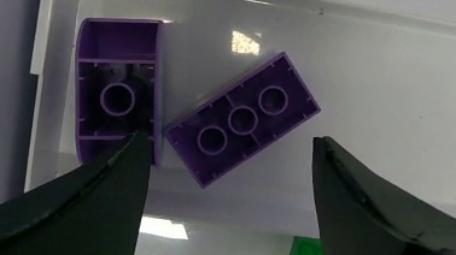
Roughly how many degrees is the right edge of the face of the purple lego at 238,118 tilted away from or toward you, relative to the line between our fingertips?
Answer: 6 degrees away
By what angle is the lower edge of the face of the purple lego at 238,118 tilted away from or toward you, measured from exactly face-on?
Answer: 7 degrees away
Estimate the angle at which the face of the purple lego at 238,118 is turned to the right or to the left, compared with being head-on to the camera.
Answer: 5 degrees right
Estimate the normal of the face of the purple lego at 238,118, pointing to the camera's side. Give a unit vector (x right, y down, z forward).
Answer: [0.06, 0.14, -0.99]
